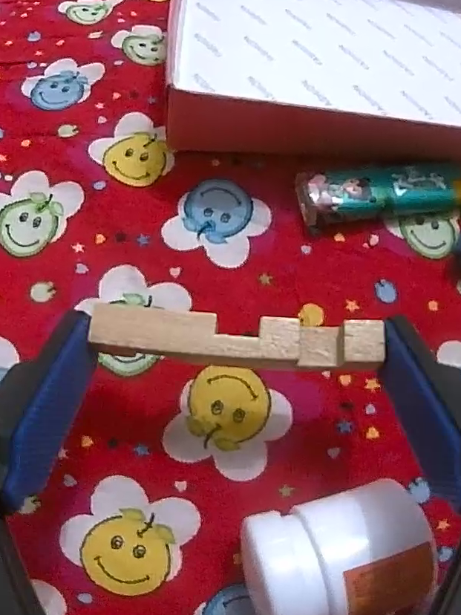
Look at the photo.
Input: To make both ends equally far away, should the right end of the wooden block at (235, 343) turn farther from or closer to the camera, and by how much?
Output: turn it 3° farther from the camera
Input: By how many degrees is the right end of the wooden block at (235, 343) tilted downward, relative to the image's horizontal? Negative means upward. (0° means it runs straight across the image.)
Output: 6
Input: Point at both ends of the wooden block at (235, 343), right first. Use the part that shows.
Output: (384, 353) and (87, 322)
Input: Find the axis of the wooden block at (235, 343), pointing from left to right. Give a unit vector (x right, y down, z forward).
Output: (0.99, 0.10, -0.06)
